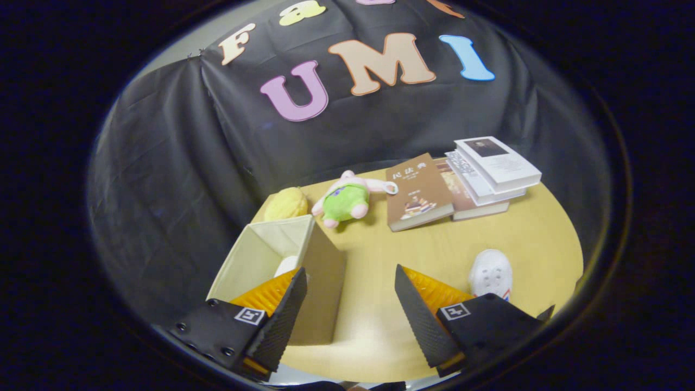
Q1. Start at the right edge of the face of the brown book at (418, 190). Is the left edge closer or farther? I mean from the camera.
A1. Farther.

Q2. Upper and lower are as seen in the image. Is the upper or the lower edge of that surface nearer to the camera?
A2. Lower.

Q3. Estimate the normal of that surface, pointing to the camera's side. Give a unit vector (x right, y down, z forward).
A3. x=-0.55, y=-0.69, z=-0.47

